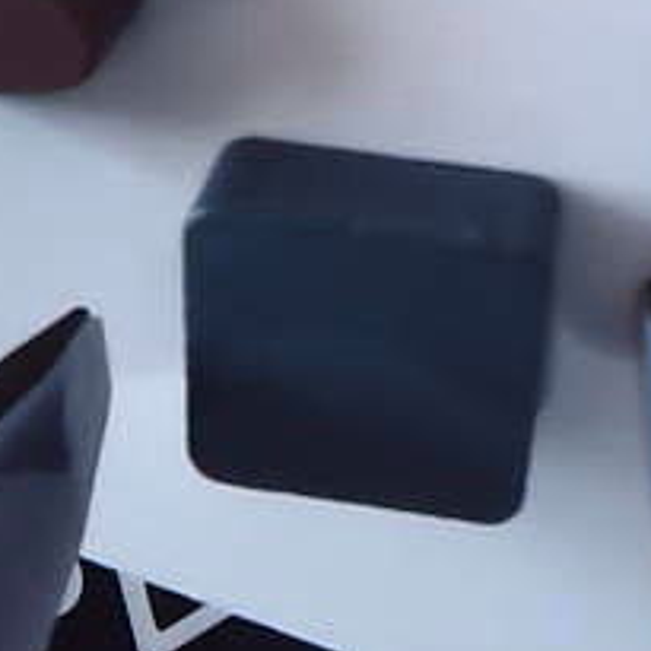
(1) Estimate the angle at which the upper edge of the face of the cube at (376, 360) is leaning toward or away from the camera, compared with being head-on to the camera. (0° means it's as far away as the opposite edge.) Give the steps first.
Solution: Normal (right, down, forward): [-0.20, 0.58, -0.79]
Result: 37° toward
